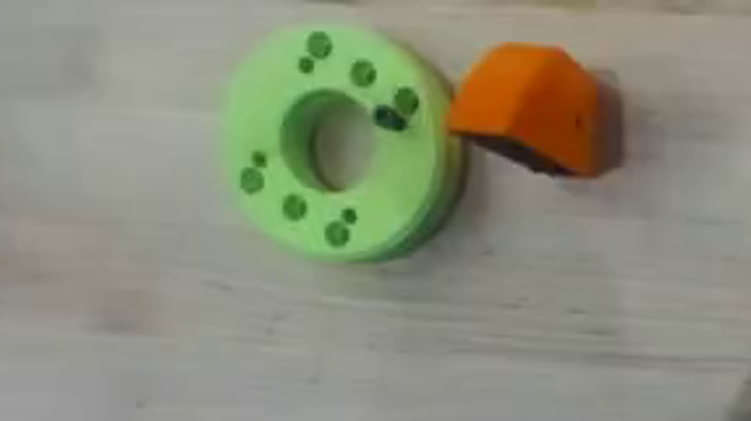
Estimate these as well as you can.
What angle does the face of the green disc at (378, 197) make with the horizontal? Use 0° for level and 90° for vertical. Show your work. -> Normal (right, down, forward): [-0.47, -0.09, -0.88]
Up: [-0.47, -0.09, -0.88]
Result: 0°
